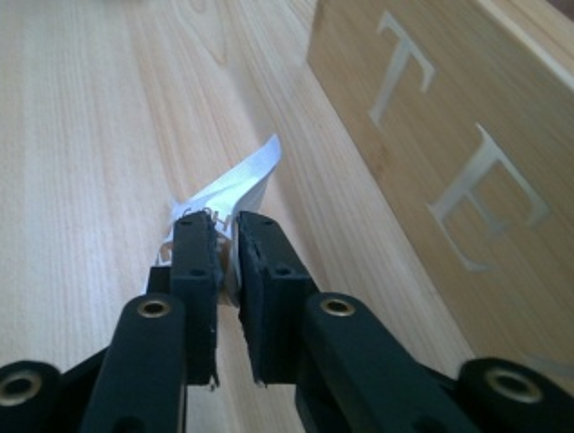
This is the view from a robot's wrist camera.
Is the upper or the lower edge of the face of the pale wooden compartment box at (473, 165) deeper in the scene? the lower edge
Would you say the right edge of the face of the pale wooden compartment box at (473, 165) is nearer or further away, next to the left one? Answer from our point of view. nearer
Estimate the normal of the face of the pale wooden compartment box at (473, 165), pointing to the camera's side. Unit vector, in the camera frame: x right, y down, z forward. [-0.94, 0.22, -0.26]
